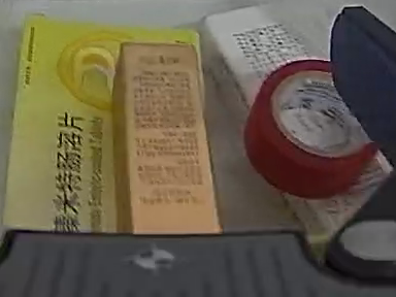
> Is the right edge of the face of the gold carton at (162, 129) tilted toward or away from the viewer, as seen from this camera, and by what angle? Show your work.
Normal (right, down, forward): x=0.13, y=-0.54, z=-0.83
Result: 7 degrees away.
